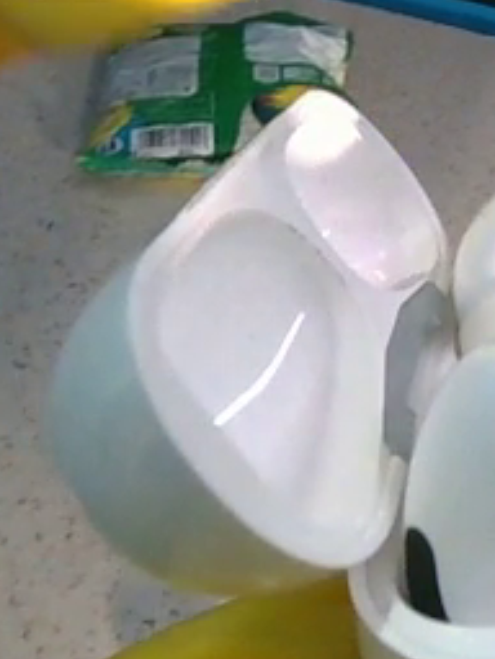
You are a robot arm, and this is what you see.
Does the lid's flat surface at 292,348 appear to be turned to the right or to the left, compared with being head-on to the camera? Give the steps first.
Normal (right, down, forward): (0.64, -0.56, -0.53)
Result: right
